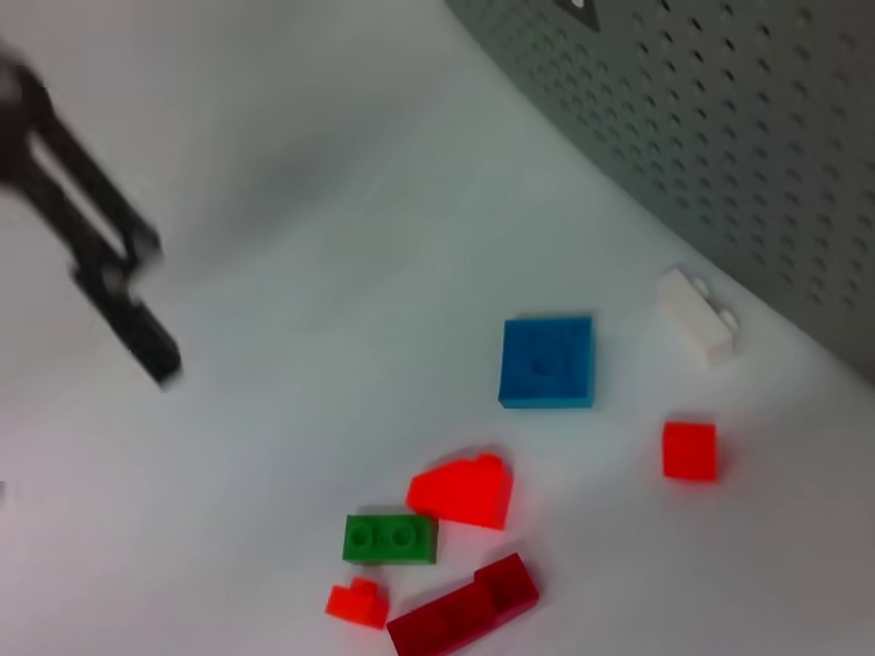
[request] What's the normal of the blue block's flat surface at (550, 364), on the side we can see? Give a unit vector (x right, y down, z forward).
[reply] [-0.33, -0.45, -0.83]
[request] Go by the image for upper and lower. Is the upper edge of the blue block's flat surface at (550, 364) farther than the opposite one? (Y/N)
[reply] Y
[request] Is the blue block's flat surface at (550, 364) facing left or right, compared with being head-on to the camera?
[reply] left
